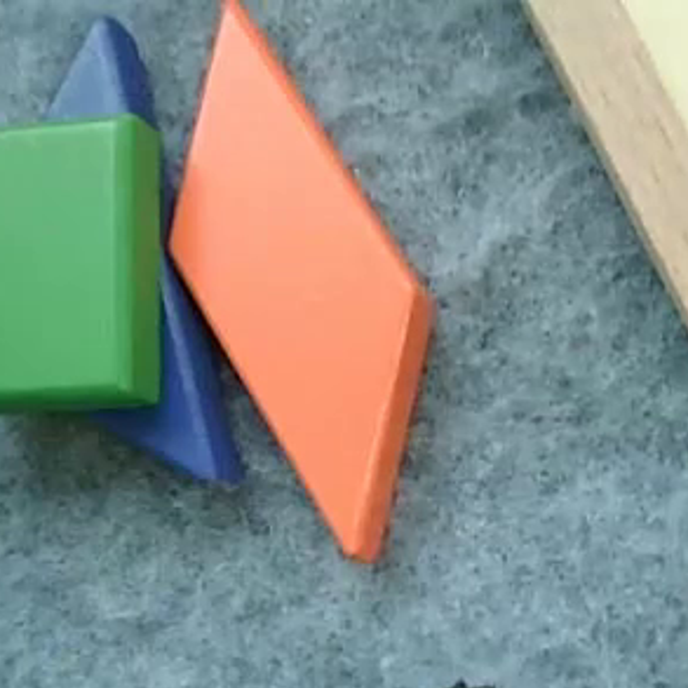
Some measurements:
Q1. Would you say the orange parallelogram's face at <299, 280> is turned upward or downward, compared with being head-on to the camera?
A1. Up

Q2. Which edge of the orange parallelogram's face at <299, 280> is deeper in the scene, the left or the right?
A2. Left

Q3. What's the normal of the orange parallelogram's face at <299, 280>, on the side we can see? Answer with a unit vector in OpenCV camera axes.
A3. x=-0.38, y=-0.24, z=-0.90

